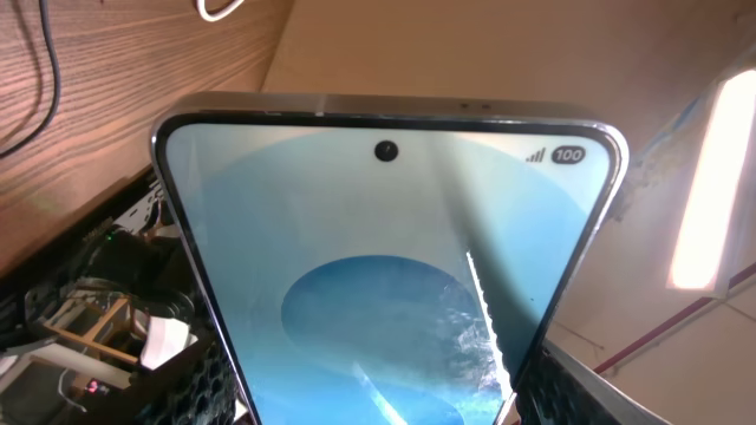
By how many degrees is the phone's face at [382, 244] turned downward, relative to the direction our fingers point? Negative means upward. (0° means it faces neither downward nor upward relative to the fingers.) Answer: 6
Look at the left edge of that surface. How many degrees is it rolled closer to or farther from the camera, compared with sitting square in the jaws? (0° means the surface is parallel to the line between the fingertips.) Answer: 0°
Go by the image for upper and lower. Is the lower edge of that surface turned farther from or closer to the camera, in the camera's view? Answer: Farther from the camera
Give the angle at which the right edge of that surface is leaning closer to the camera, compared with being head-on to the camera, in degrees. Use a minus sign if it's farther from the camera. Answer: 0
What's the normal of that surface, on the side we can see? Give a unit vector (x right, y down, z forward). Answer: [-0.01, 0.52, -0.85]
